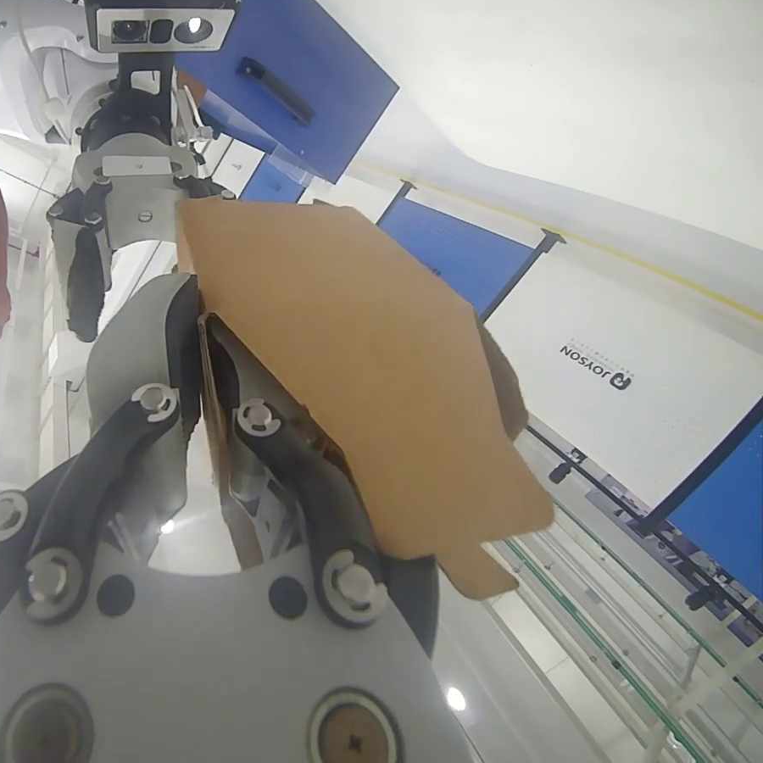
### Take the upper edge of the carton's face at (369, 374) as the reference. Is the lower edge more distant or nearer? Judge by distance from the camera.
nearer

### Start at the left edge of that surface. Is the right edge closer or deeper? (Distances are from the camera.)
deeper

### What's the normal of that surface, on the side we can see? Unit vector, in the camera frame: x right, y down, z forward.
[0.31, -0.65, -0.69]

